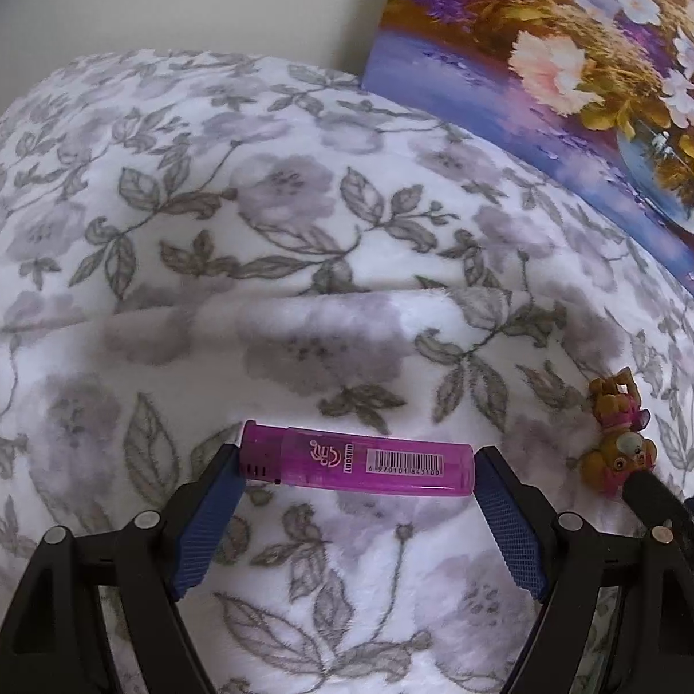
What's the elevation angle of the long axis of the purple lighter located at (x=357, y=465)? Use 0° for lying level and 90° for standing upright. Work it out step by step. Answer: Ends: right (x=476, y=472); left (x=238, y=450)
Axis, left to right (right, down, forward): x=0.99, y=0.11, z=-0.01
Up: x=0.16, y=-0.37, z=-0.92
Result: 7 deg
